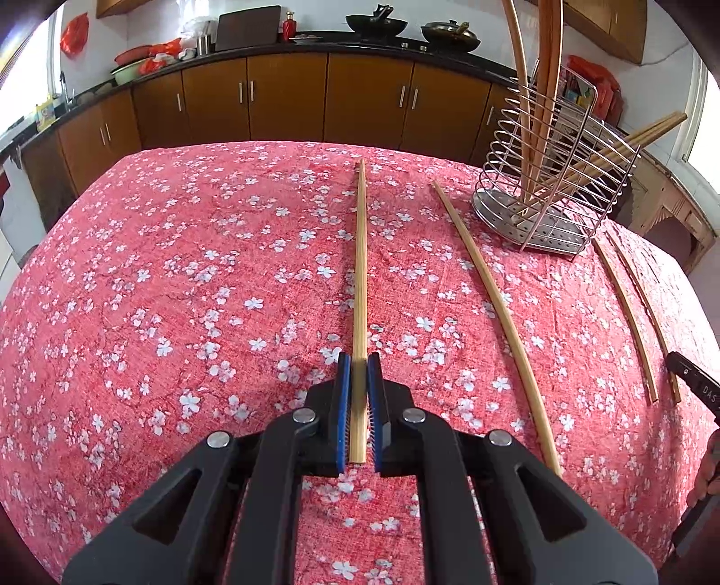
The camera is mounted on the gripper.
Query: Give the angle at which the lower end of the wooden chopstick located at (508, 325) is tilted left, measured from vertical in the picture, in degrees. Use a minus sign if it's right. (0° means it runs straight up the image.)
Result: -22
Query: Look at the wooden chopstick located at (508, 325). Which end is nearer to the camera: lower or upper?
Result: The lower end.
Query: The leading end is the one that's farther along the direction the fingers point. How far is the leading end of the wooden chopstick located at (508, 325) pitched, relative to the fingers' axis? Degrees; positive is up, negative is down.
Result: 37
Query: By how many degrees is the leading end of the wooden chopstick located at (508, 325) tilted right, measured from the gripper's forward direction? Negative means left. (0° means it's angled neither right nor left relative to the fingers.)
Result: -7
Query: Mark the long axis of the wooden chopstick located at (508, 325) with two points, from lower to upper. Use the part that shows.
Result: (554, 477) and (433, 181)
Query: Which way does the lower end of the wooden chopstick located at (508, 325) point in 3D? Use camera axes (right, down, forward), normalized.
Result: x=0.11, y=0.78, z=-0.61
